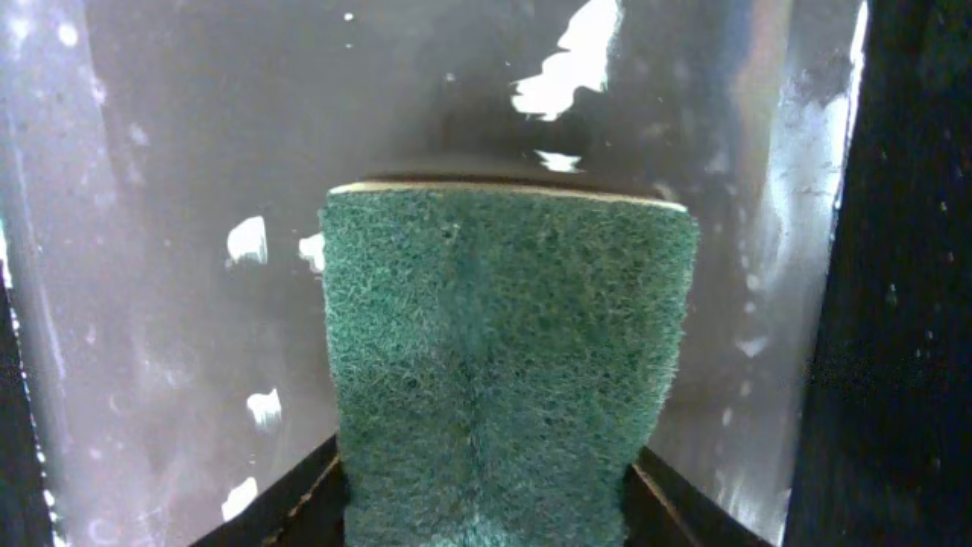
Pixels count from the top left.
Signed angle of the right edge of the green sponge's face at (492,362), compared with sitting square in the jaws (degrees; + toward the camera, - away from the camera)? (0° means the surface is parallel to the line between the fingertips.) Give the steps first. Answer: Normal (right, down, forward): (-0.04, 0.23, -0.97)
Line between the fingertips: (1.00, 0.01, 0.00)
Result: 3
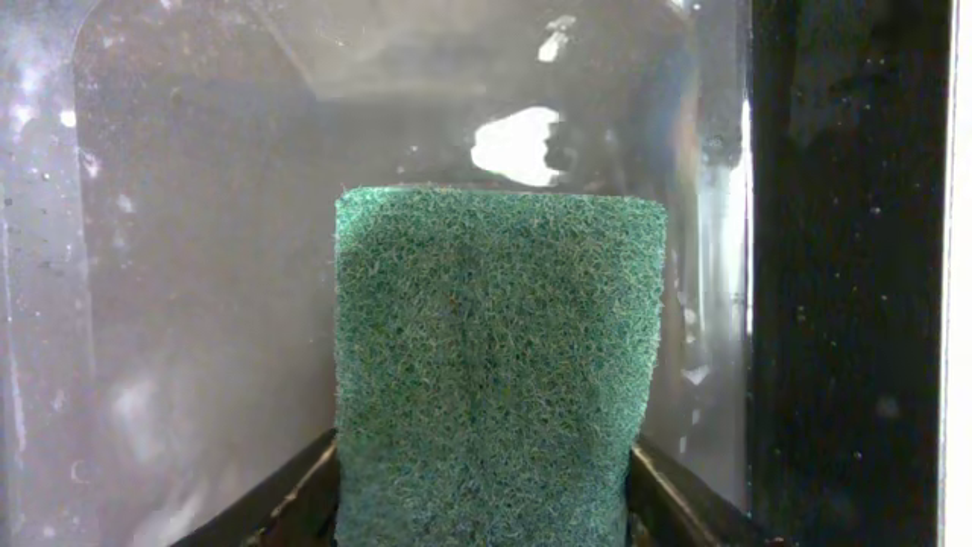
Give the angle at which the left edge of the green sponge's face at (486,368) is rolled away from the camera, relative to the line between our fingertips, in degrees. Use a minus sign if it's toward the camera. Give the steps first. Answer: Normal (right, down, forward): (0.00, 0.06, -1.00)
Line between the fingertips: (1.00, 0.01, 0.00)
Result: 0
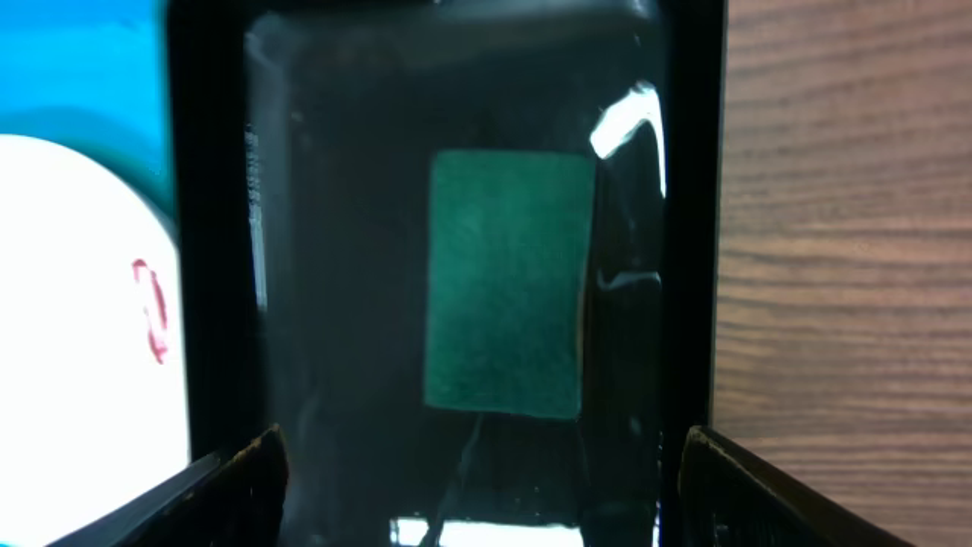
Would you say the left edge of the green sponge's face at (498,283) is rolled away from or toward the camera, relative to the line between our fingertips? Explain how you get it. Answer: Normal (right, down, forward): (-0.15, 0.11, -0.98)
Line between the fingertips: (1.00, 0.01, 0.00)
Result: away
